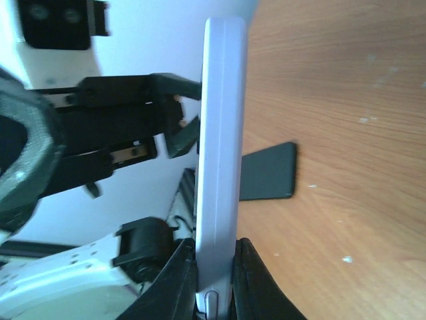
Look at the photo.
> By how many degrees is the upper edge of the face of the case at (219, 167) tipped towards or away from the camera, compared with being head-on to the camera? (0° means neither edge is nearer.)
Towards the camera by 7°.
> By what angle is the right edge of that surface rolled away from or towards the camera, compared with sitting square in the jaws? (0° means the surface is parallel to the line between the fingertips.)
Away from the camera by 1°.
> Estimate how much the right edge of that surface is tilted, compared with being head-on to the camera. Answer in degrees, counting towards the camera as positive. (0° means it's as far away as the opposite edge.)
-1
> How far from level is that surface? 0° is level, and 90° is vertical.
68°.
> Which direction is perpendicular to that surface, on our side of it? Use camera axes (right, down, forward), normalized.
x=-0.01, y=0.10, z=-0.99
